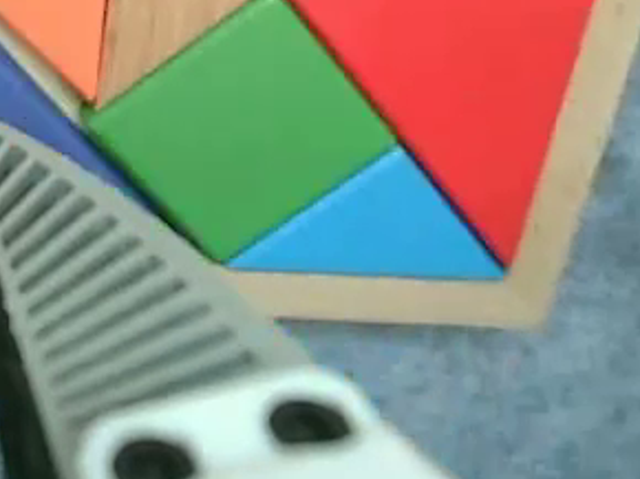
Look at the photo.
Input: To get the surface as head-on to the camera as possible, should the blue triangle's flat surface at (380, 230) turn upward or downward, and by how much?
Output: turn it 35 deg up
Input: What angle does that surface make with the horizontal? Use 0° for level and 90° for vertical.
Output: 1 deg
